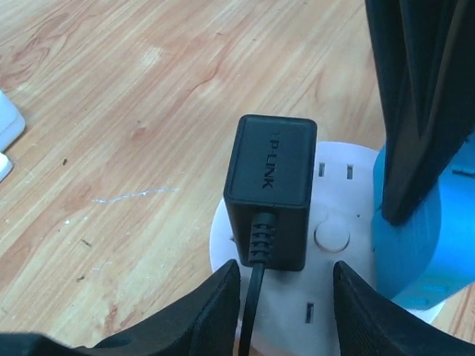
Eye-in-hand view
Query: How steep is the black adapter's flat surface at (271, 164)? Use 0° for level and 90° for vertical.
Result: 6 deg
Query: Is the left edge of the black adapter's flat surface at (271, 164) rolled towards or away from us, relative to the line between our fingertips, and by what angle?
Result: 2 deg away
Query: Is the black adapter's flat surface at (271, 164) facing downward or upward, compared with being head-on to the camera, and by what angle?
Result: 32 deg up
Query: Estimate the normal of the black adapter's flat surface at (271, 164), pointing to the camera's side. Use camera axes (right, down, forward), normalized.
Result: (-0.15, -0.50, -0.86)
